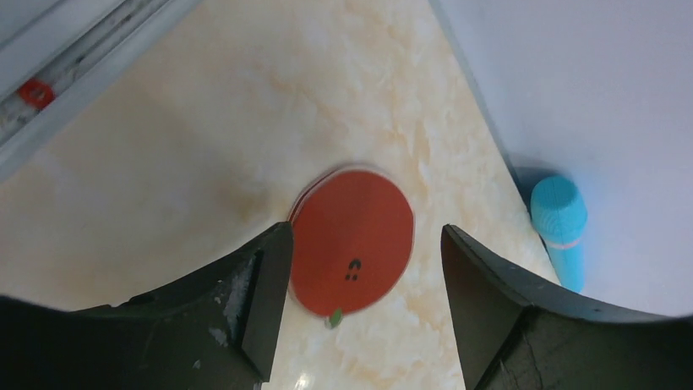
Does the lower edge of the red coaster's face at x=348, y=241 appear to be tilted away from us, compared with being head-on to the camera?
yep
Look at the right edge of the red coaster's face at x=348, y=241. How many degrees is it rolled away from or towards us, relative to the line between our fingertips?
41° away
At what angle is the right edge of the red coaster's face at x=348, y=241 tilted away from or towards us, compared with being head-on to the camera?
40° away
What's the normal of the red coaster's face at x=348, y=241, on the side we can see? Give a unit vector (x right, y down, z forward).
[0.62, 0.15, -0.77]
